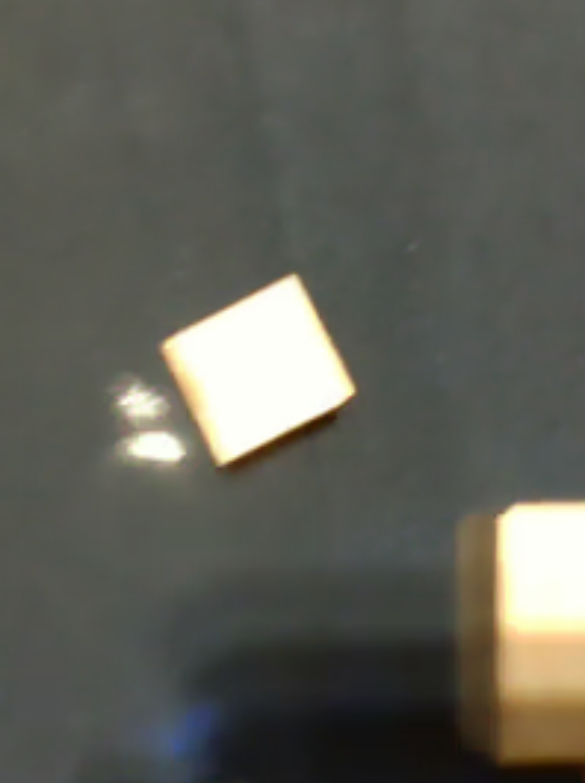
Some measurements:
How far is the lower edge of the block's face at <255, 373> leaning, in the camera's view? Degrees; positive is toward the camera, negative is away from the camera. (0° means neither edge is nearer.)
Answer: 7
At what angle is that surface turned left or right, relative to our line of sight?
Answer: 2° right
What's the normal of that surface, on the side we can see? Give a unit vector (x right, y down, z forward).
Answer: x=0.06, y=-0.11, z=-0.99
